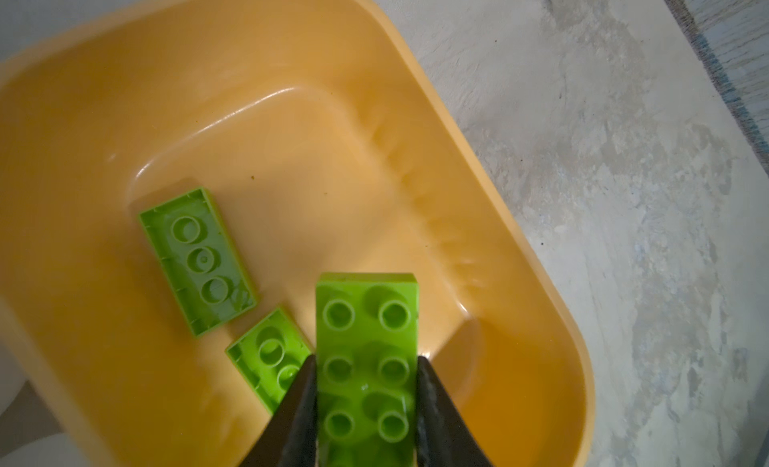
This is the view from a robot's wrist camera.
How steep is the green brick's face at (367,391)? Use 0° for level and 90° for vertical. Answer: 17°
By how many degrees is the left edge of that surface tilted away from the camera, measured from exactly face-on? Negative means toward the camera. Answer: 0
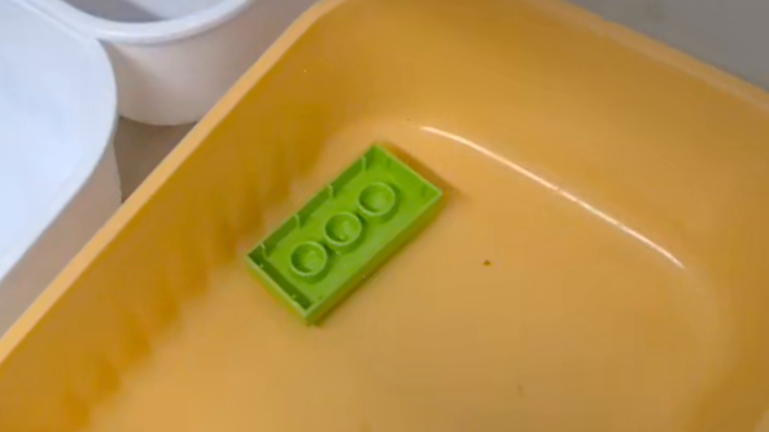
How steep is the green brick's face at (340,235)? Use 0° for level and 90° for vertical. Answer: 1°
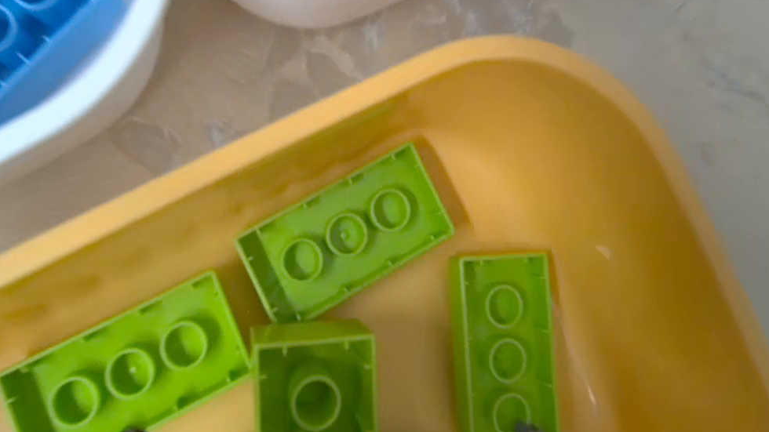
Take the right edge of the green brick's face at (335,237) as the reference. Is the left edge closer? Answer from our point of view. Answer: yes
